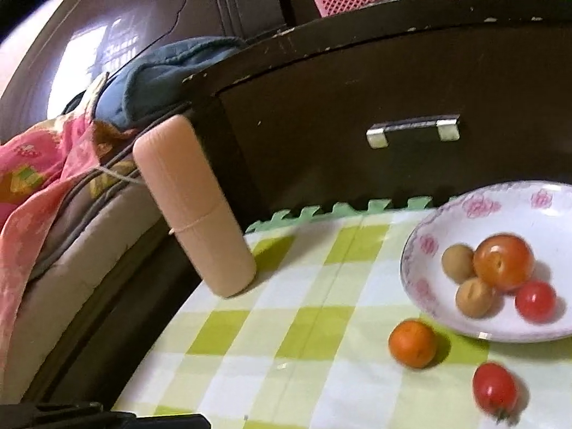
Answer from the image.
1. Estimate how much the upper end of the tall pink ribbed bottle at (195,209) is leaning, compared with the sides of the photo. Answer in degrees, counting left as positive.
28
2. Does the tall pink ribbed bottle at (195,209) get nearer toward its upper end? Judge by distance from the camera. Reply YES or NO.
YES
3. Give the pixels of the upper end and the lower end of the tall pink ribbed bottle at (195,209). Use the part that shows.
(154,126) and (242,291)
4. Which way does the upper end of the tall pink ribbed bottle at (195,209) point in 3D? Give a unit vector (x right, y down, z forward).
[-0.39, -0.84, -0.39]
